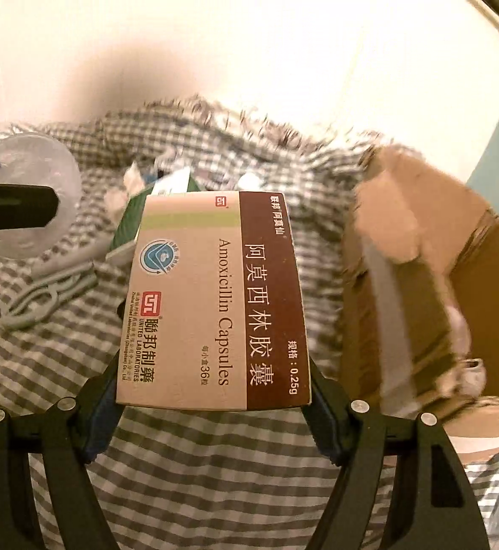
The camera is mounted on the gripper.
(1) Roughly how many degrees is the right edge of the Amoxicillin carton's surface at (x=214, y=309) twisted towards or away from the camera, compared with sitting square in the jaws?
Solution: 2° towards
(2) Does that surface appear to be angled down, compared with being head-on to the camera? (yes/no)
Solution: No
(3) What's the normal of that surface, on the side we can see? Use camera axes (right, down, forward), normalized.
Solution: [0.09, -0.46, -0.88]
